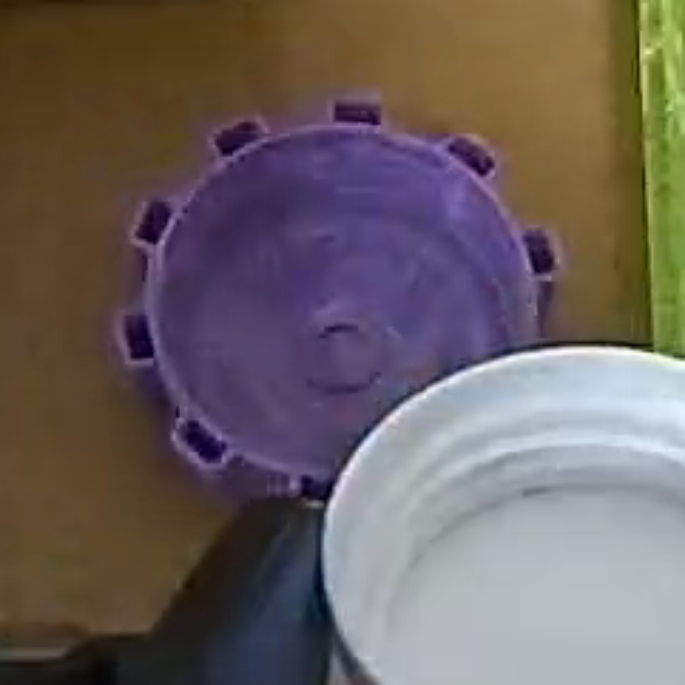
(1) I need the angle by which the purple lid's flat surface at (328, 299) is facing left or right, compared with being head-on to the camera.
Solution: 3° left
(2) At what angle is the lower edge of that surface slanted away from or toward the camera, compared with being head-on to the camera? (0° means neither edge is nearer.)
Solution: 22° toward
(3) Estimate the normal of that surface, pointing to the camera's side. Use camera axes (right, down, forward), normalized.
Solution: [-0.04, -0.35, -0.93]
